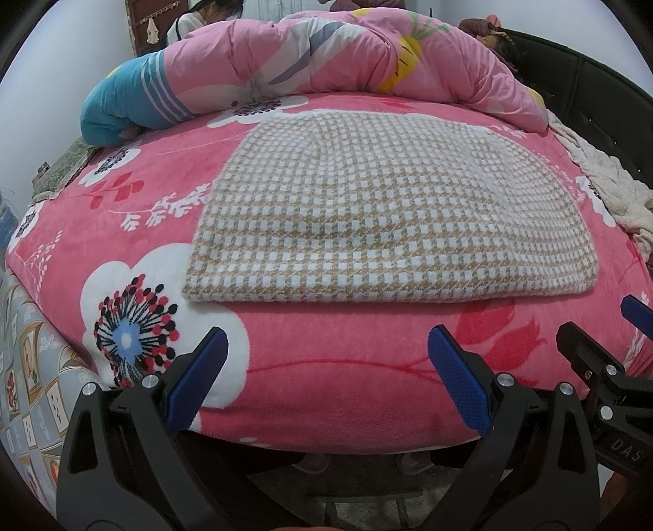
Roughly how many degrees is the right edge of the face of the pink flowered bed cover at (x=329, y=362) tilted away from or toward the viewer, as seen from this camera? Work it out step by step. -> Normal (right, down, forward): x=-0.04, y=-0.32, z=-0.95
Result: Toward the viewer by 2°.
